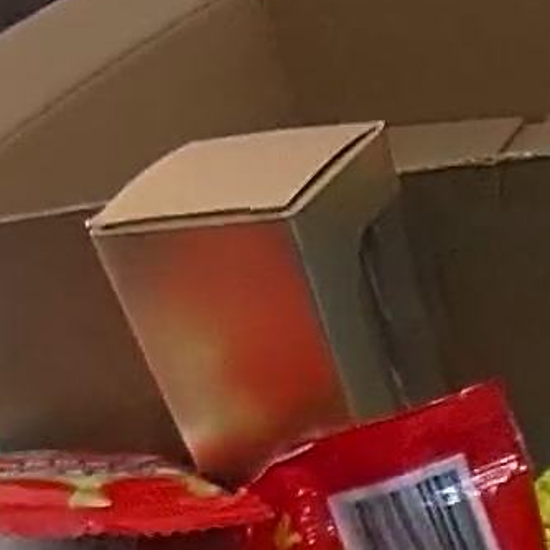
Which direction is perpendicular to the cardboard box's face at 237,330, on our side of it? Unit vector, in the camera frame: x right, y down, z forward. (-0.47, 0.52, -0.71)
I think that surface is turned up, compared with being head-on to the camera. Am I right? no
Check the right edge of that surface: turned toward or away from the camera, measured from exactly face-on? toward the camera
